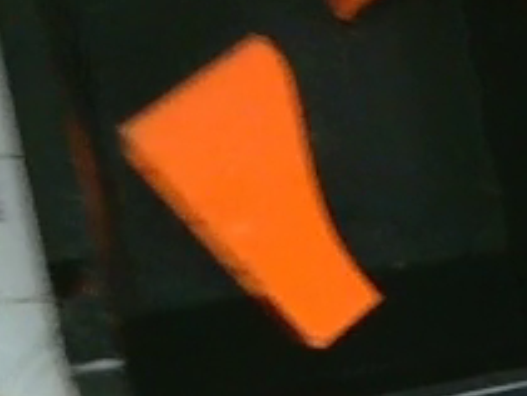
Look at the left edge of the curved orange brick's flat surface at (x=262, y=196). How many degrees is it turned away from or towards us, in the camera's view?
Towards us by 5°.
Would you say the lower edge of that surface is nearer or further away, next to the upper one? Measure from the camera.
Nearer.
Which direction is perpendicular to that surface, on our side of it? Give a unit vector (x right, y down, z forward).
x=0.09, y=-0.14, z=-0.99
